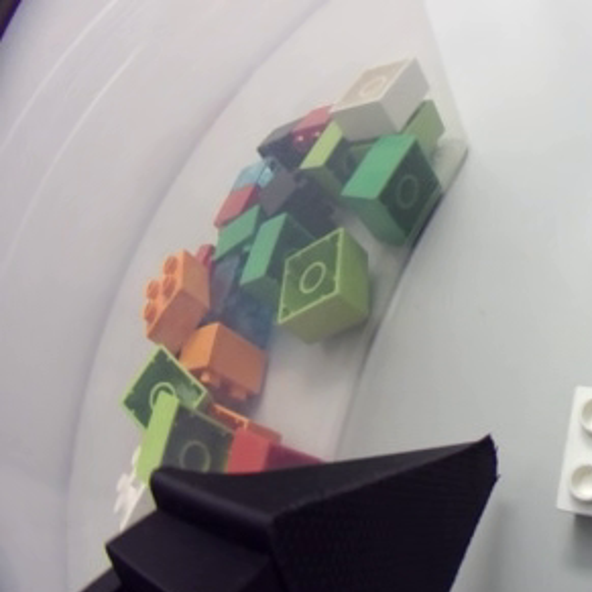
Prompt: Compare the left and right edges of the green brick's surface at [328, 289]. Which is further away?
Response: right

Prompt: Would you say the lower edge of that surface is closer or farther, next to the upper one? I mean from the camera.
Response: farther

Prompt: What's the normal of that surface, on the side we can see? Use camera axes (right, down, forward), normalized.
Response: (0.63, 0.15, -0.76)

